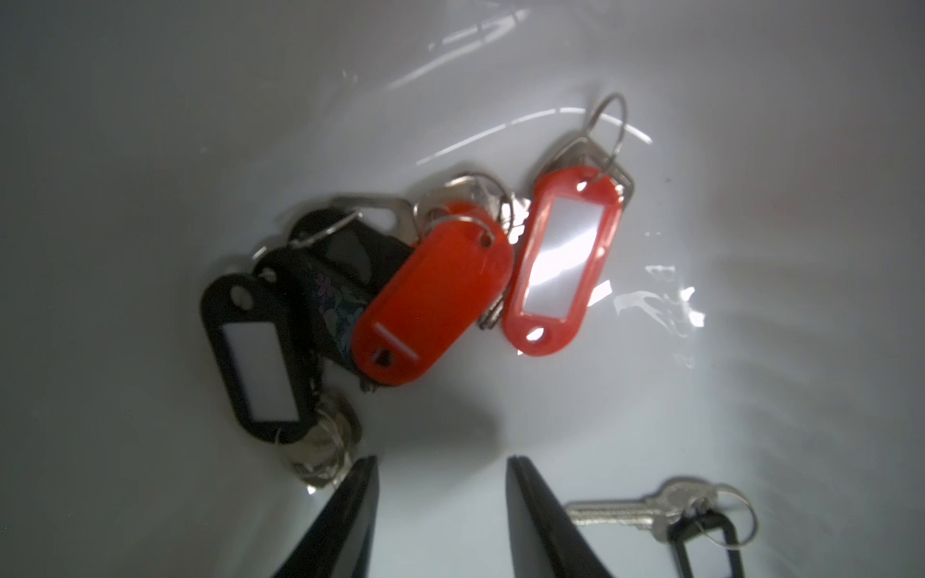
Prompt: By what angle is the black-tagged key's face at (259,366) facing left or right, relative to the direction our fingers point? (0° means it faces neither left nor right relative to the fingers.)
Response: 0 degrees

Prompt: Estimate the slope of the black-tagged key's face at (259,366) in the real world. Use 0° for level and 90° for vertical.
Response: 2 degrees

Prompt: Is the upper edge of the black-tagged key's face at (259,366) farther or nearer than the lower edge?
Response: nearer

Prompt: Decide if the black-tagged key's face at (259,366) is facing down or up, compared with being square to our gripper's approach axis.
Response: up

